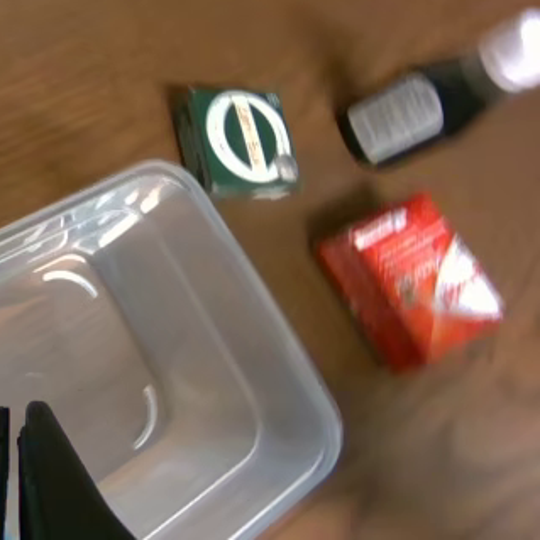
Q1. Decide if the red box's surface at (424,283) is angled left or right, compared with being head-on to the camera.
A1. right

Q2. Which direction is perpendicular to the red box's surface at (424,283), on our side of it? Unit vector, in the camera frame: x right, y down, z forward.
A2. x=0.51, y=-0.20, z=-0.84

